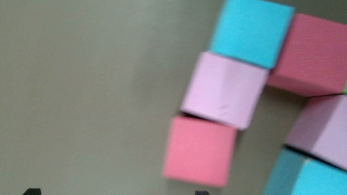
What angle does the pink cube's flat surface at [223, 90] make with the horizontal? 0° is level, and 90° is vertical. 1 deg
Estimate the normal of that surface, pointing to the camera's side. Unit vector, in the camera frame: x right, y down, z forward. x=0.02, y=-0.06, z=-1.00
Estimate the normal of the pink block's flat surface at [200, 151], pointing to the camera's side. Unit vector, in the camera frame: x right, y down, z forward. x=0.02, y=-0.04, z=-1.00
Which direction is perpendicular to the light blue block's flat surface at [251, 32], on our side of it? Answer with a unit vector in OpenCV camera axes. x=-0.06, y=0.07, z=-1.00
